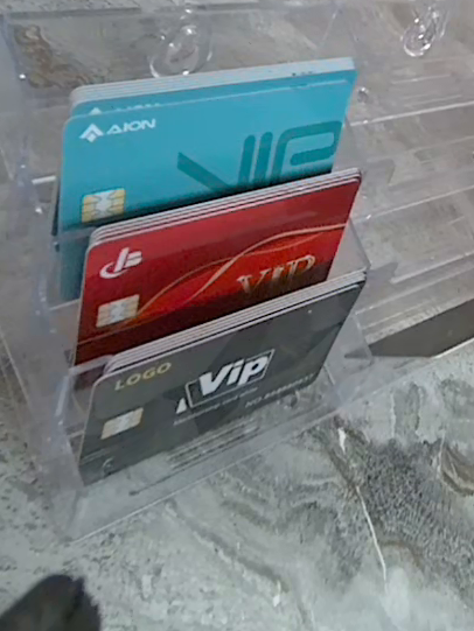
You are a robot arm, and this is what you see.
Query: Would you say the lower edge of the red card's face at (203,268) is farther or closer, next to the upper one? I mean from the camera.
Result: Farther
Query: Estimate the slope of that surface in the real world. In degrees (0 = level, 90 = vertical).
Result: 66 degrees
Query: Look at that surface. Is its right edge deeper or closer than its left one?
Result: Deeper
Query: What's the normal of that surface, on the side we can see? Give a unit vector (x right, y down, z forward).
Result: x=0.49, y=0.65, z=-0.58
